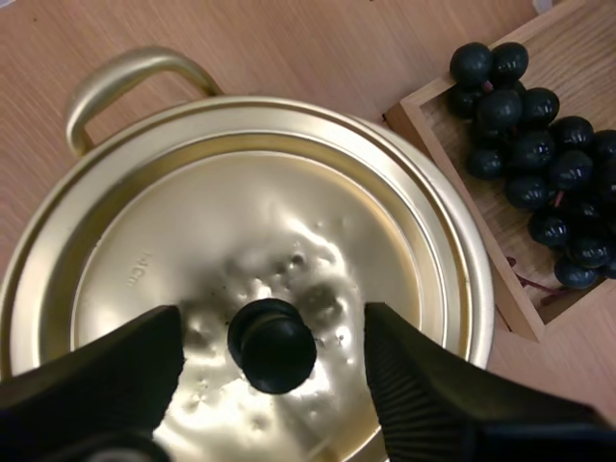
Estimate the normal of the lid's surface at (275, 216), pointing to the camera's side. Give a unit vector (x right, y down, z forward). (0.18, 0.02, -0.98)
